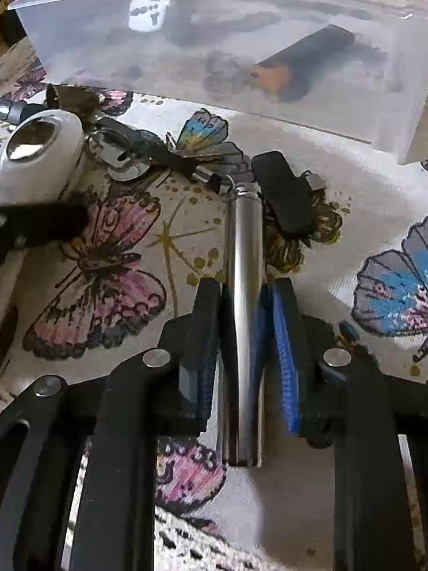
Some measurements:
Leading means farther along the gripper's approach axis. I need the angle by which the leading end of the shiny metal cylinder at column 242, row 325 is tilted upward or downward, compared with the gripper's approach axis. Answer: 41° upward
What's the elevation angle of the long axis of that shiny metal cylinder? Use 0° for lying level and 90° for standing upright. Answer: 3°
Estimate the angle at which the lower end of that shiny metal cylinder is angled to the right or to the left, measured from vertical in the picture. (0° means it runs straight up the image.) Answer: 1° to the left
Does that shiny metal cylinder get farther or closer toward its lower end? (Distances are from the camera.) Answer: Closer
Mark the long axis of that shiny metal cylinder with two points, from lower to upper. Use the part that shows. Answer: column 238, row 466 and column 245, row 183
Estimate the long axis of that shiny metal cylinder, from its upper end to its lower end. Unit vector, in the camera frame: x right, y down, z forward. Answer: (-0.06, 0.93, -0.36)
